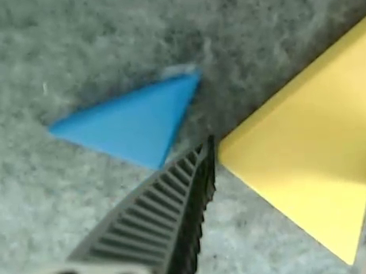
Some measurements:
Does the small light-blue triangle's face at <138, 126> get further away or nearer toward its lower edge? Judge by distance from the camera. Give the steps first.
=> Normal (right, down, forward): x=-0.13, y=0.47, z=-0.87
Result: Further away
